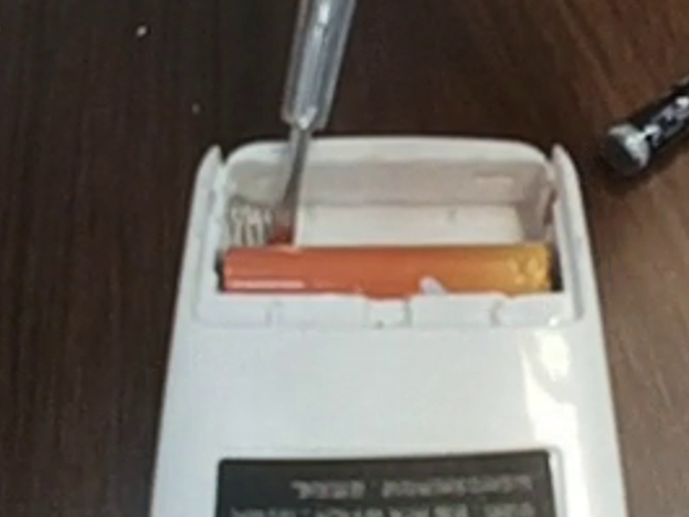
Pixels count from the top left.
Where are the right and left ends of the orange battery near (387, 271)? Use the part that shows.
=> (552, 270) and (222, 268)
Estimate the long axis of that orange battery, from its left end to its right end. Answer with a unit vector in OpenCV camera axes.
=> x=1.00, y=0.01, z=-0.01
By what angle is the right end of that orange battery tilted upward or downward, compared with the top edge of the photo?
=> 0°
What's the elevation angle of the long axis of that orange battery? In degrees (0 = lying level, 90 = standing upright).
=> 7°
